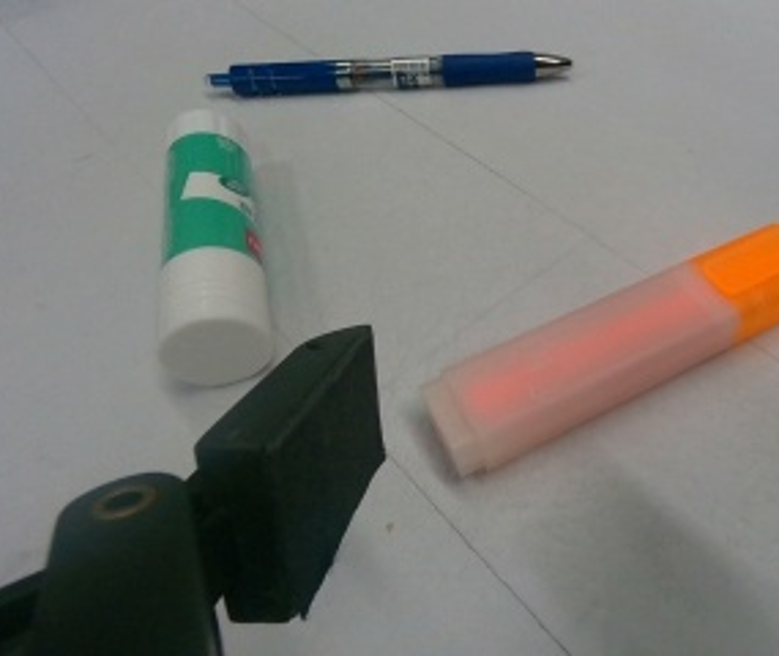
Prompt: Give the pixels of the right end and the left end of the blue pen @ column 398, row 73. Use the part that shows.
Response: column 569, row 65 and column 208, row 82

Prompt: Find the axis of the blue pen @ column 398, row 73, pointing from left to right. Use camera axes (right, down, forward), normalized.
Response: [0.98, -0.07, -0.17]

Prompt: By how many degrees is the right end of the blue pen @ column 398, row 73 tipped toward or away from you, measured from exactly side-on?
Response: 7° toward me

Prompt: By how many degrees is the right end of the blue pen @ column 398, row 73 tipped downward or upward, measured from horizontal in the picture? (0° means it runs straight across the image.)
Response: 3° upward

